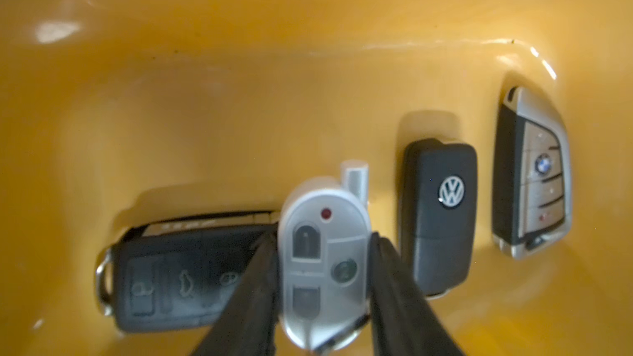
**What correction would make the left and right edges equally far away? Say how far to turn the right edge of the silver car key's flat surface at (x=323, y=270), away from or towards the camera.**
turn it towards the camera by 3 degrees

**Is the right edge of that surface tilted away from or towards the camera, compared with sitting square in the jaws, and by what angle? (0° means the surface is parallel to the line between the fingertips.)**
away by 2 degrees

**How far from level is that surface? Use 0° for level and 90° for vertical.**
12 degrees

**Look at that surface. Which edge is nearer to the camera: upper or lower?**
upper

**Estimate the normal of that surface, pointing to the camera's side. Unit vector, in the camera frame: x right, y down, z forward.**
(0.02, 0.28, -0.96)

